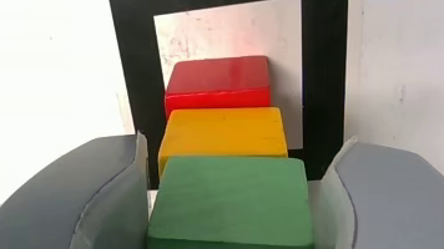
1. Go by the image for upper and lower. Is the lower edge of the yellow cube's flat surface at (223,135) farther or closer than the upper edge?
Closer
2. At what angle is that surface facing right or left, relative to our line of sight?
8° left
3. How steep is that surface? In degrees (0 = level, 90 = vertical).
87°
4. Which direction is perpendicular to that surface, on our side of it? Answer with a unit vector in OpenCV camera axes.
(-0.07, -0.89, -0.45)
